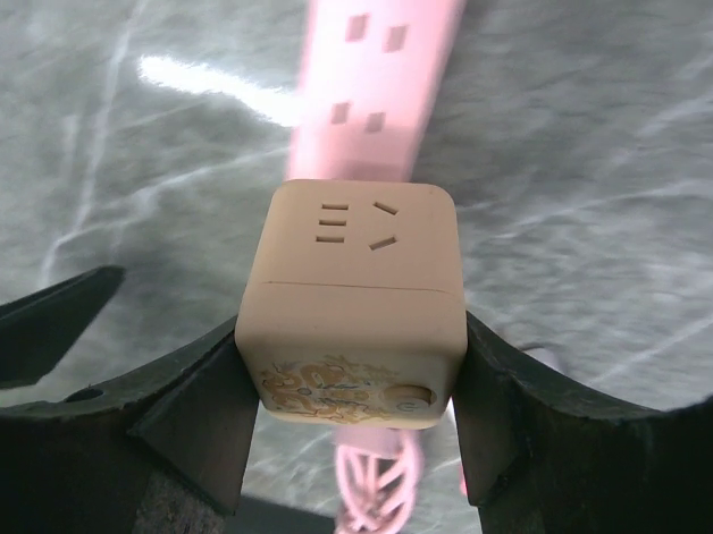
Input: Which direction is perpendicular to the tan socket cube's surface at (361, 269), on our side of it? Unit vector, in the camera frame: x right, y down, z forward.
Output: x=-0.01, y=-0.64, z=-0.77
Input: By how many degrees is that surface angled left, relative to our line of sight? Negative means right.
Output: 0
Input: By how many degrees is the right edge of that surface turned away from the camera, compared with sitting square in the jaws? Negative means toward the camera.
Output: 2
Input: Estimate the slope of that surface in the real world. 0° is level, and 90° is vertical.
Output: 75°
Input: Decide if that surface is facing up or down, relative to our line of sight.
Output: up
